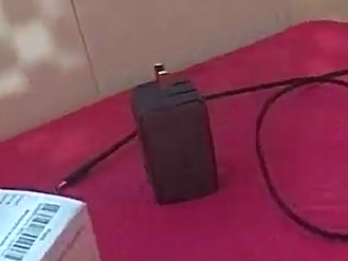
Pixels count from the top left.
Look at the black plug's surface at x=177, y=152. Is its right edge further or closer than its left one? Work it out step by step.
Normal (right, down, forward): (0.18, 0.43, -0.89)
Result: Further.
